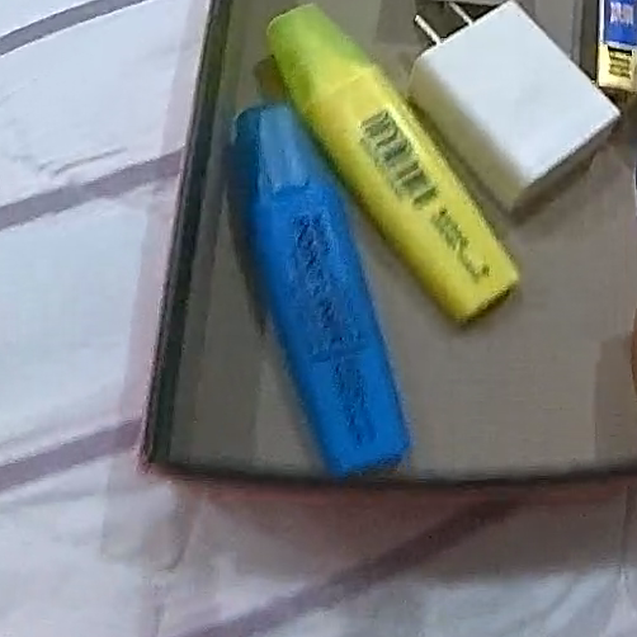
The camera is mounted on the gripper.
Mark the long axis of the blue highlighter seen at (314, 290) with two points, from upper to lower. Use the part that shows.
(256, 107) and (377, 469)

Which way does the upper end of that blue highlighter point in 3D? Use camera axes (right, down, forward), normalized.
(-0.30, -0.94, 0.17)

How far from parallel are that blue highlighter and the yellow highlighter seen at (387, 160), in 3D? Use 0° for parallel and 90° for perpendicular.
14 degrees

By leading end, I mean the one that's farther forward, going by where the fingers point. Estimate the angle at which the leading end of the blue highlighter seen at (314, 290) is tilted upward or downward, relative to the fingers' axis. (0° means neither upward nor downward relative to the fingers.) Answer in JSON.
{"direction": "up", "degrees": 33}

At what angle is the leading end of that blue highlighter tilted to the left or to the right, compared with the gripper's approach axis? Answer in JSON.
{"direction": "left", "degrees": 20}

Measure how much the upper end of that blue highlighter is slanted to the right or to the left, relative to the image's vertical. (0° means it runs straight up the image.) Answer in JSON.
{"direction": "left", "degrees": 19}

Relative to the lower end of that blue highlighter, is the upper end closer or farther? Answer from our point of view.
farther

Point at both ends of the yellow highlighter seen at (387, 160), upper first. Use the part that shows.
(286, 10) and (489, 308)

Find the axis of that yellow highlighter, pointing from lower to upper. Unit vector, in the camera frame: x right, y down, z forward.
(-0.51, -0.86, 0.09)

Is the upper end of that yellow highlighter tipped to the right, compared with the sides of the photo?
no

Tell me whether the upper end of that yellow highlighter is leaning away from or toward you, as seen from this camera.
away

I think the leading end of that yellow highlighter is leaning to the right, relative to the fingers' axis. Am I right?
no

